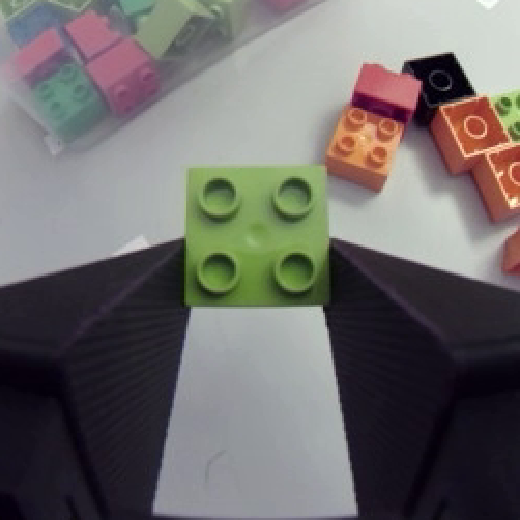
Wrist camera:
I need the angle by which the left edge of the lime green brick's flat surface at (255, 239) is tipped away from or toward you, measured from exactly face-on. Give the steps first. Normal (right, down, forward): (0.02, -0.06, -1.00)
Result: toward by 1 deg
